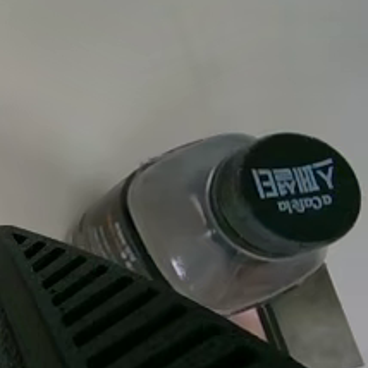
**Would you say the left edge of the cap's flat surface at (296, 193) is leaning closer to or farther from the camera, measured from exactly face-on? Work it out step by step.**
Normal (right, down, forward): x=0.42, y=-0.28, z=-0.86
Result: closer

